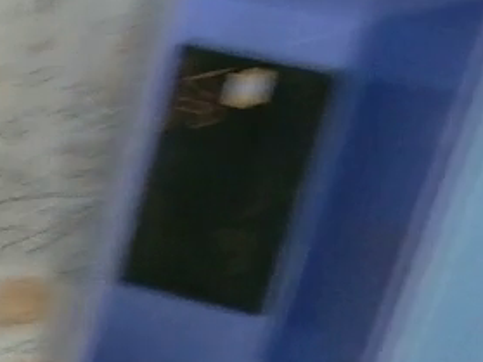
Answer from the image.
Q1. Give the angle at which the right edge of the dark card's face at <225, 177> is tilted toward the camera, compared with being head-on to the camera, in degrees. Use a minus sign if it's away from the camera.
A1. -14

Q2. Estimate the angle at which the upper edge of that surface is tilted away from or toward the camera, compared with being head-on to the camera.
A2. toward the camera by 4°

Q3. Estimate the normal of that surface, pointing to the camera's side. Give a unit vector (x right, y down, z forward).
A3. x=0.26, y=0.08, z=-0.96

